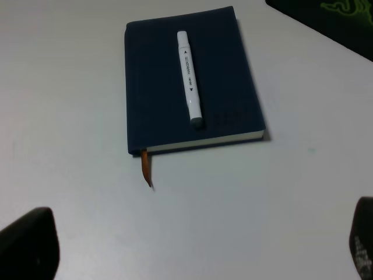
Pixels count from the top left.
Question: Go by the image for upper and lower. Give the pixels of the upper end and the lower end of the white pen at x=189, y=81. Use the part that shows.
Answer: x=180, y=31 and x=198, y=128

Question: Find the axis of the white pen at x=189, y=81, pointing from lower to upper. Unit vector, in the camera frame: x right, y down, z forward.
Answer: (-0.12, -0.82, 0.56)

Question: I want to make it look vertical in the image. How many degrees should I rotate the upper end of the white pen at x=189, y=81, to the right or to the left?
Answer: Turn it 10 degrees right

